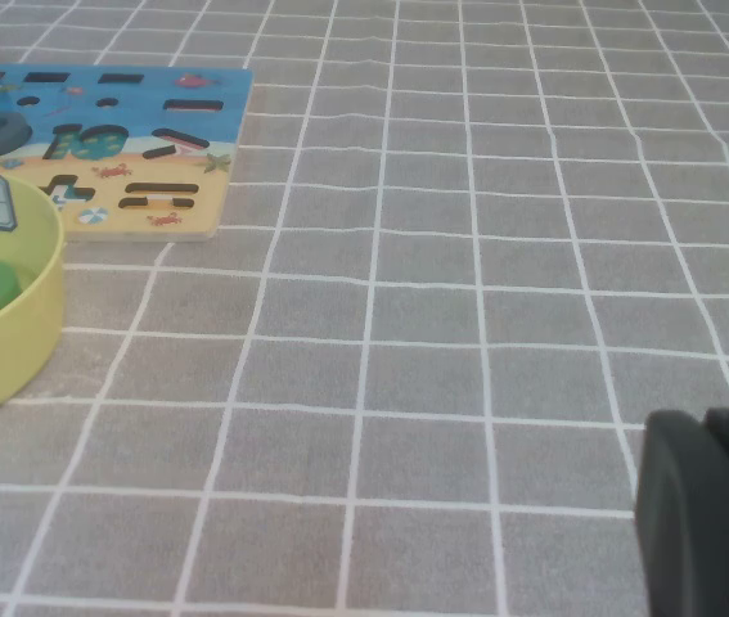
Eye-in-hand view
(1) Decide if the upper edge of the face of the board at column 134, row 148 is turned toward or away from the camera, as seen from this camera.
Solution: away
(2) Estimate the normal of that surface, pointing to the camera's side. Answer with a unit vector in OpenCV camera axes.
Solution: x=-0.05, y=-0.74, z=-0.67
